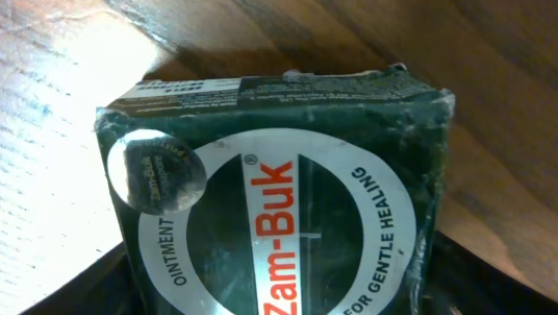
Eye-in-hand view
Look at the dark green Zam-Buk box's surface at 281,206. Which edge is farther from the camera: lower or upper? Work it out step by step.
Normal (right, down, forward): x=0.02, y=0.43, z=-0.90
Result: lower
